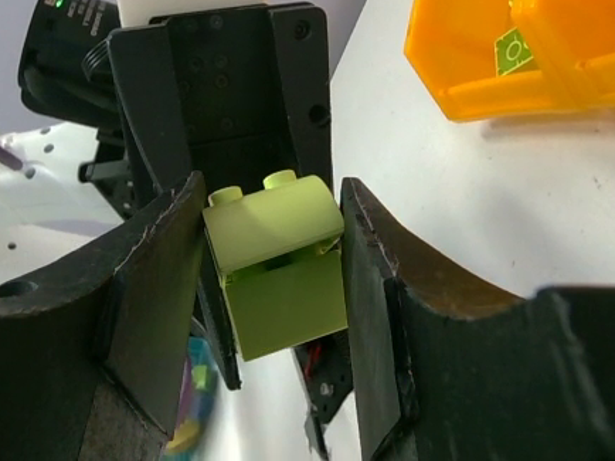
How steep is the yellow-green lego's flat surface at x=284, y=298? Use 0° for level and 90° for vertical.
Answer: 86°
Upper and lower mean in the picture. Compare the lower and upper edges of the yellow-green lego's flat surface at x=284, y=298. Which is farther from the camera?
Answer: The lower edge
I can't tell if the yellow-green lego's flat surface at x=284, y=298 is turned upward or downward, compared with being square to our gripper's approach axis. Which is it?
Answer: Up
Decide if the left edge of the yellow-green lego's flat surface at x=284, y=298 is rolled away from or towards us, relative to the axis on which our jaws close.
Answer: Towards
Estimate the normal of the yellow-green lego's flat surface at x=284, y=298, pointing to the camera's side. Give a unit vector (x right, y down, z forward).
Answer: (0.18, 0.49, -0.85)
